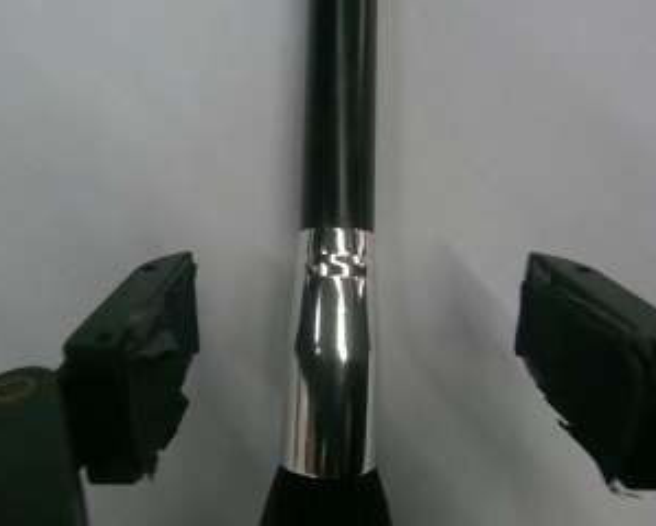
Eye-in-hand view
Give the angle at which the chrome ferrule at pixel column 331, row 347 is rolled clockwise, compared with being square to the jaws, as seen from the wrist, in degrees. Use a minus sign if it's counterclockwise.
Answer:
4
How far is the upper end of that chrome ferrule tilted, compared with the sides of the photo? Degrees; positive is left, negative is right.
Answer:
-3
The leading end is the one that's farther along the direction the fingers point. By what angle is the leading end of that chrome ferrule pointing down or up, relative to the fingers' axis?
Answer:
65° up
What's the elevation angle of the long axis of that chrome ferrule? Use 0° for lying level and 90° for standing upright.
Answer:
4°
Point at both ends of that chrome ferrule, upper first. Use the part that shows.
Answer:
column 338, row 228 and column 324, row 477
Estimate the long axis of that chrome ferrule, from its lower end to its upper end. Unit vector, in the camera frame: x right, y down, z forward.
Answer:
[0.06, -0.99, 0.12]
